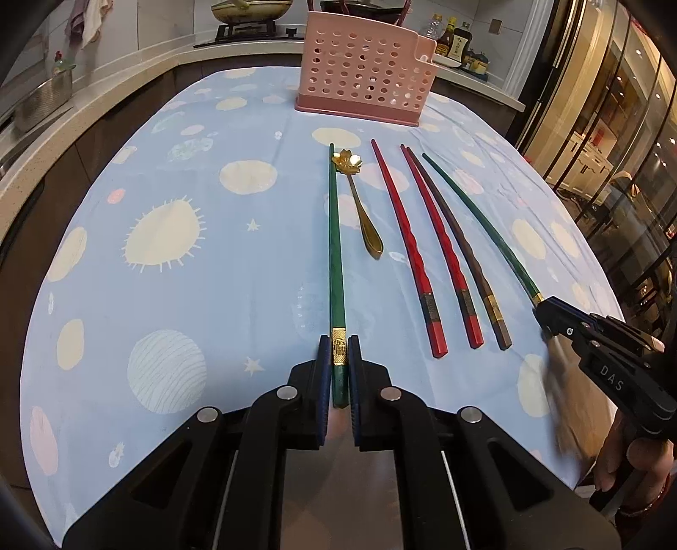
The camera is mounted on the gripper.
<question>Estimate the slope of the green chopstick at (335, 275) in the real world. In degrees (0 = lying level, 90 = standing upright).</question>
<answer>1 deg</answer>
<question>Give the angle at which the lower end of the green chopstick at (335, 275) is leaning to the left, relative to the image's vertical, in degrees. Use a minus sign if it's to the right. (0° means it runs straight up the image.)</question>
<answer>-2</answer>
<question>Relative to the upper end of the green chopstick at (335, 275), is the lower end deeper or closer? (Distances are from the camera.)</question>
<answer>closer</answer>
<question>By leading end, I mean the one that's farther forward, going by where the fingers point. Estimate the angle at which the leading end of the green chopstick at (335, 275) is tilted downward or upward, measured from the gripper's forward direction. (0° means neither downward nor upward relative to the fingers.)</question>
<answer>39 deg up</answer>
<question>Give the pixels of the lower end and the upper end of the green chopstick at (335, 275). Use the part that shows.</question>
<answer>(341, 407) and (330, 143)</answer>
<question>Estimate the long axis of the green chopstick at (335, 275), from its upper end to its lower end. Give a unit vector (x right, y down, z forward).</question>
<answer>(0.04, 0.82, -0.57)</answer>
